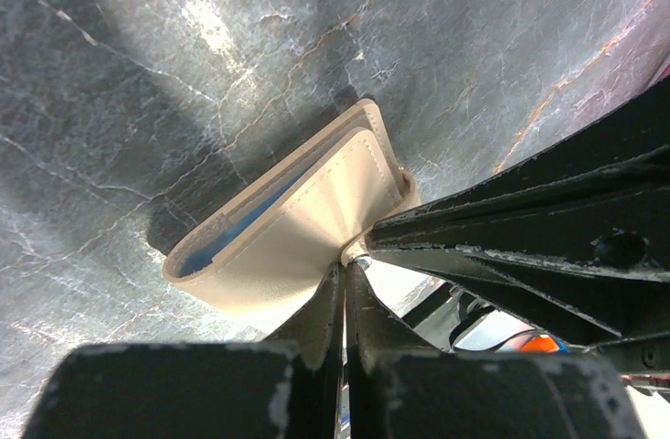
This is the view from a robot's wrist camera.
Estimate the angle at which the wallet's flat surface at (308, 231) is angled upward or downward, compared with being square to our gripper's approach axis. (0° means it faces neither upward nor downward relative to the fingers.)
6° up
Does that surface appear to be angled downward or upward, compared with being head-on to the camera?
down
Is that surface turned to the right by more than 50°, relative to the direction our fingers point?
nope
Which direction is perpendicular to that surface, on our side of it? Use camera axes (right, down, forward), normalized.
[0.54, 0.57, -0.61]
